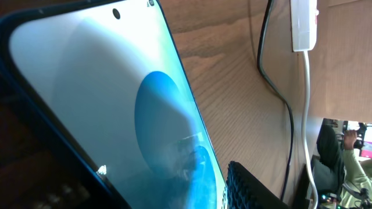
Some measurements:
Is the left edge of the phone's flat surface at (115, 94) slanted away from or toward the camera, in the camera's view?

Toward the camera

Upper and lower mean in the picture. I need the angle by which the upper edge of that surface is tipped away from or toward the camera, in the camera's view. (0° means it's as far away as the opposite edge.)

Away from the camera by 3 degrees

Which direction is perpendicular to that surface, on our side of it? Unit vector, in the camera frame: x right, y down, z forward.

x=0.75, y=-0.01, z=-0.66

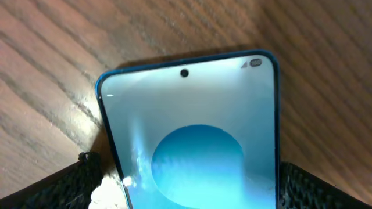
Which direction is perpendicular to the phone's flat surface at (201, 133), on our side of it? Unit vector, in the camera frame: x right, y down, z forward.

x=0.01, y=0.19, z=-0.98

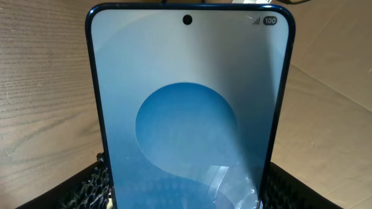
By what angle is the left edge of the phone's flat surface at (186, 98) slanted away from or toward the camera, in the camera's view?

Away from the camera by 2 degrees

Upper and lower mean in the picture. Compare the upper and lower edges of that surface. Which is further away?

The lower edge

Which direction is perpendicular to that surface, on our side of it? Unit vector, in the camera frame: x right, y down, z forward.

x=-0.03, y=0.29, z=-0.96

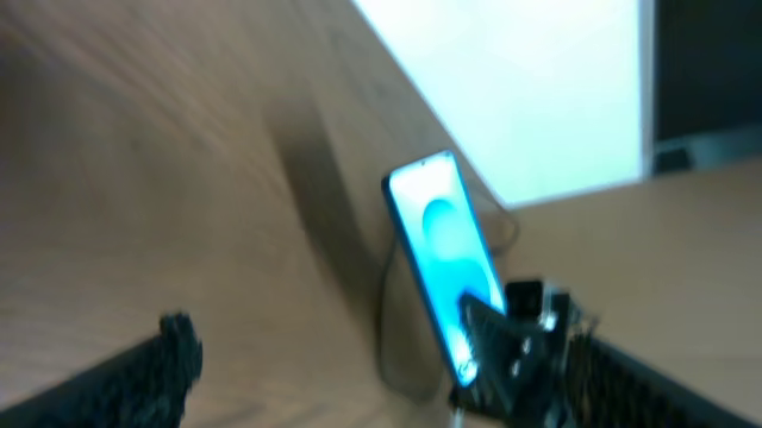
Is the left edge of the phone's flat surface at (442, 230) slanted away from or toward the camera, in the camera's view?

Toward the camera

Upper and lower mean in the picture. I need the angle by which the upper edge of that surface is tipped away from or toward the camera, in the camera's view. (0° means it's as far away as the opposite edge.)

Away from the camera by 3 degrees

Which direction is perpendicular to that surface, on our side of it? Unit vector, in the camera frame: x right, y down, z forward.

x=0.51, y=-0.07, z=-0.86

